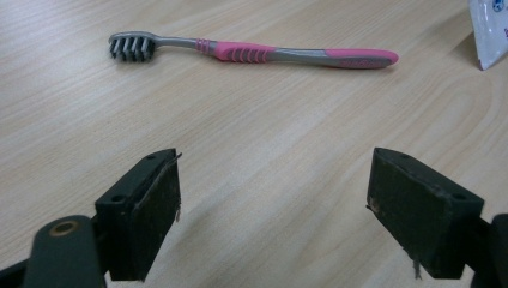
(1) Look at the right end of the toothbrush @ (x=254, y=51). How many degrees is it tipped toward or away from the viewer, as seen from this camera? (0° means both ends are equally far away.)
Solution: 2 degrees toward the viewer
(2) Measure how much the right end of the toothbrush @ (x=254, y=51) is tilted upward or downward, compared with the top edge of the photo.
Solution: 5 degrees downward
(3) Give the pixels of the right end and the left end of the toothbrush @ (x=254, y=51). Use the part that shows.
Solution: (x=396, y=64) and (x=109, y=39)
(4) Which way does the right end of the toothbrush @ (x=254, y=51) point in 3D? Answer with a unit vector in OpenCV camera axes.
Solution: (1.00, 0.09, 0.00)
